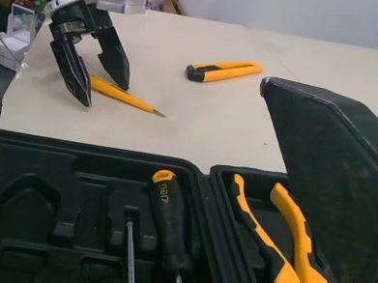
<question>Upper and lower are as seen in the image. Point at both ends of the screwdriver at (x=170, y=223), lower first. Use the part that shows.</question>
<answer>(x=179, y=282) and (x=163, y=170)</answer>
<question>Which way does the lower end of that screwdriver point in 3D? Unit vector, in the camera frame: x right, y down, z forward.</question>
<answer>(0.15, 0.64, -0.75)</answer>
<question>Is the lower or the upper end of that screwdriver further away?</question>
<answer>upper</answer>
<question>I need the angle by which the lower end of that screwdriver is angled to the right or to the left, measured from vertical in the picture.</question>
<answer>right by 8 degrees</answer>
